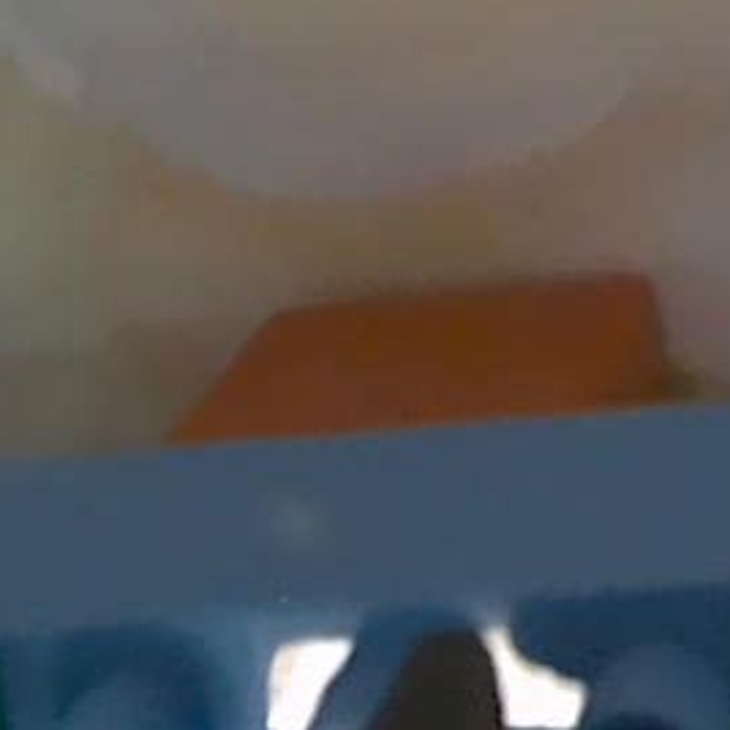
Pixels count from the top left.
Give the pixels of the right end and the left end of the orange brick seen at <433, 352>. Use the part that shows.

<676, 337> and <177, 368>

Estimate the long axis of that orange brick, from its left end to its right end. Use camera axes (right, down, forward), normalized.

[0.85, -0.01, -0.53]

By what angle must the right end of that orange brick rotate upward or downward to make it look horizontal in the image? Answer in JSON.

{"turn": "down", "degrees": 4}

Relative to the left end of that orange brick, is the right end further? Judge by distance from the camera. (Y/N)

N

